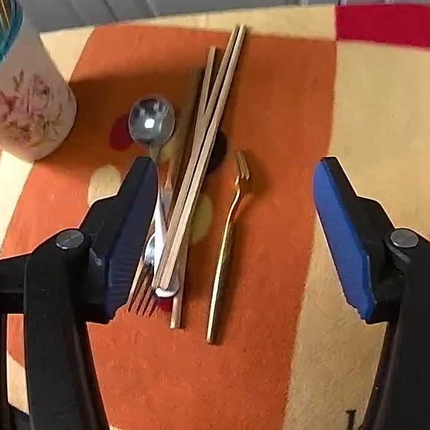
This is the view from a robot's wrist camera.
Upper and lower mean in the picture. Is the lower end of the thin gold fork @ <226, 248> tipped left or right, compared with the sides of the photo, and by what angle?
Left by 12 degrees
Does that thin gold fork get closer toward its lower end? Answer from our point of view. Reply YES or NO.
YES
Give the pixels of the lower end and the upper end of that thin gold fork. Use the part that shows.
<205, 342> and <247, 152>
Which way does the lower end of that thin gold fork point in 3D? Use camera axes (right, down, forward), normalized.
[-0.22, 0.95, -0.21]
